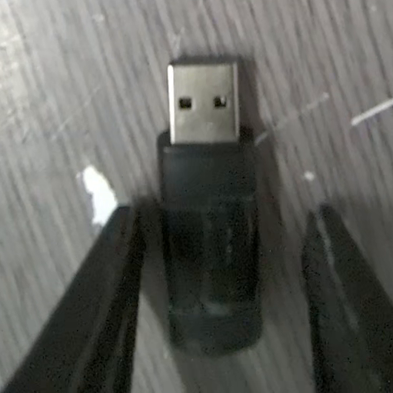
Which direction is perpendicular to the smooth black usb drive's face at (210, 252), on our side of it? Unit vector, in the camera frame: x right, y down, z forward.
[-0.06, 0.42, -0.90]
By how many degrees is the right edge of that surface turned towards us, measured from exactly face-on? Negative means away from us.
2
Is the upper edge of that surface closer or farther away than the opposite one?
closer
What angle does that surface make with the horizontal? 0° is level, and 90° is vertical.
6 degrees
